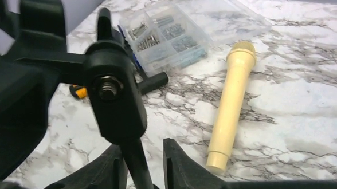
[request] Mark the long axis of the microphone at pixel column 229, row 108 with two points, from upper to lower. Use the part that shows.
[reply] column 246, row 41 and column 214, row 172
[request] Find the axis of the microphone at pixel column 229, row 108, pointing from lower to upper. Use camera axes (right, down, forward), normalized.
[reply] [0.32, -0.79, 0.52]
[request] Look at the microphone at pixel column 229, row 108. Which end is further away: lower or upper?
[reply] upper
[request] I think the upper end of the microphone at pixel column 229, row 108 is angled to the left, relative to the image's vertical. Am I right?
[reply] no
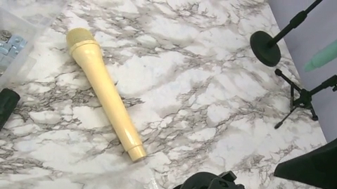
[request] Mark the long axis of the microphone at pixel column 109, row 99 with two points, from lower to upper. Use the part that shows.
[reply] column 140, row 159 and column 74, row 28
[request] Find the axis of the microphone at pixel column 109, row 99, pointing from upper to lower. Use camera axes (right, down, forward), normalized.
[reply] [0.42, 0.88, -0.24]
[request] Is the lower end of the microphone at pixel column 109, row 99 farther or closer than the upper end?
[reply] closer
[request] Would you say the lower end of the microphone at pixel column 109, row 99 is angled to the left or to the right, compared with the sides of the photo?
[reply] right
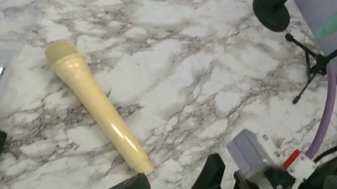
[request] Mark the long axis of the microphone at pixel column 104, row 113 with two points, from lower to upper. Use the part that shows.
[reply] column 148, row 174 and column 53, row 43
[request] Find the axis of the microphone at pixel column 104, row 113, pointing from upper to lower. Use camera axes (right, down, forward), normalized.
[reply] [0.55, 0.82, -0.13]
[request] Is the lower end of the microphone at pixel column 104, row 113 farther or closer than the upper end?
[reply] closer
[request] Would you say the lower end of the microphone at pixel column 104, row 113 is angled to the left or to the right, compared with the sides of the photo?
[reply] right
